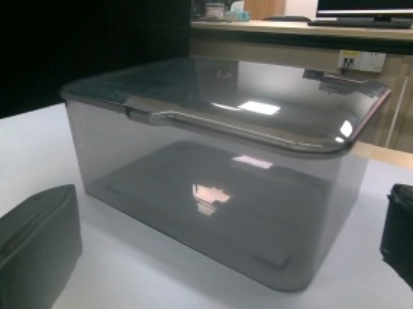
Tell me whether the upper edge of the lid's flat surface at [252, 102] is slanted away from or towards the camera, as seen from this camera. away
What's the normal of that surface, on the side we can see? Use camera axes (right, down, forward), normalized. (0.00, -0.90, -0.44)
